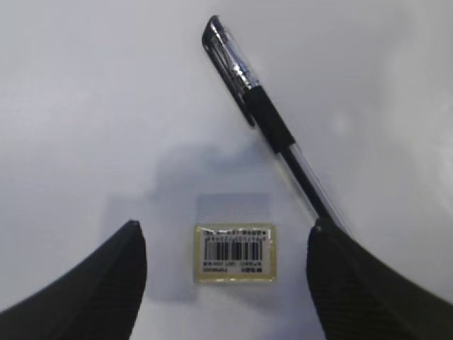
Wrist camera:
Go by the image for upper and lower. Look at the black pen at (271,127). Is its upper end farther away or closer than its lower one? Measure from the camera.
Farther away.
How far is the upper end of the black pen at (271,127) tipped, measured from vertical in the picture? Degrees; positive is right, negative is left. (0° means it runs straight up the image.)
-33
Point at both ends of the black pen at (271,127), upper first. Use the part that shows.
(203,23) and (340,231)
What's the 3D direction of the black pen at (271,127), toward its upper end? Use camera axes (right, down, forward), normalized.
[-0.52, -0.84, 0.11]
